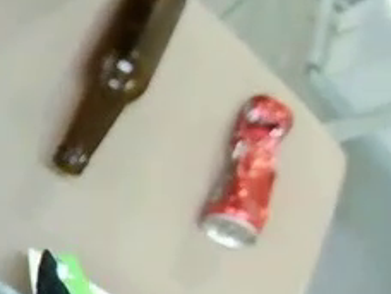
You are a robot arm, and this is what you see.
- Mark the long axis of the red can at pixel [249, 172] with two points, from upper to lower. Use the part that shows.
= [267, 95] and [227, 248]
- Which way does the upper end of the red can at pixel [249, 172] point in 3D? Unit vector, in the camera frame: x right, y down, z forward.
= (0.27, -0.86, 0.43)
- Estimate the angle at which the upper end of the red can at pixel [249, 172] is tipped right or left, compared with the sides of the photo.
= 15° right.
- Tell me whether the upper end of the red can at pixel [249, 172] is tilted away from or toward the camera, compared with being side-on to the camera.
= Away from the camera.
